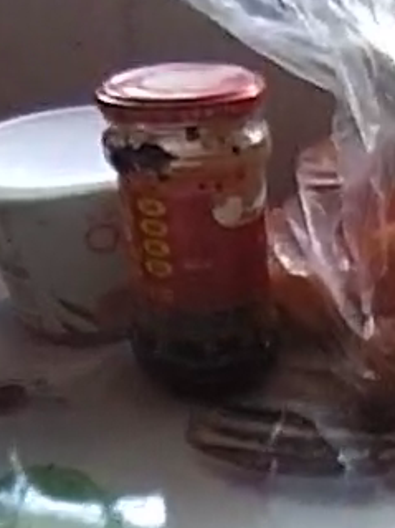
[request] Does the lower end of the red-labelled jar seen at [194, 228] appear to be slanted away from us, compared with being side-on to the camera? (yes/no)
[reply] yes
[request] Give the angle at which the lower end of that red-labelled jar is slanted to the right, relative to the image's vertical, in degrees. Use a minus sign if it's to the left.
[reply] 7
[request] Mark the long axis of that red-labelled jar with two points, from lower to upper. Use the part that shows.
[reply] [212, 396] and [170, 63]
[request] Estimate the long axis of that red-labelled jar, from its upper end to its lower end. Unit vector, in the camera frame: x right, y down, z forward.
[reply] x=0.09, y=0.90, z=0.42
